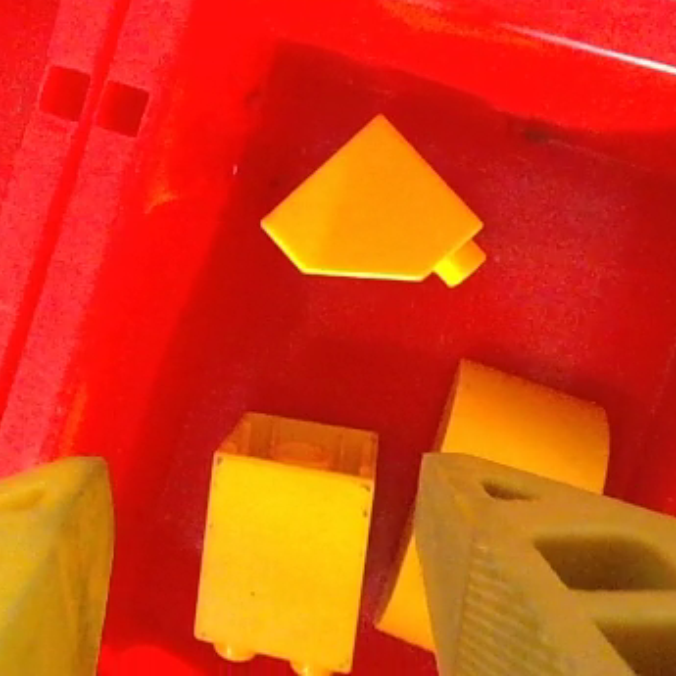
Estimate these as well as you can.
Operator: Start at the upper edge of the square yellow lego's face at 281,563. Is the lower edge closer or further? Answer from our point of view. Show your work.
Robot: Normal (right, down, forward): (-0.07, 0.17, -0.98)
Result: Further
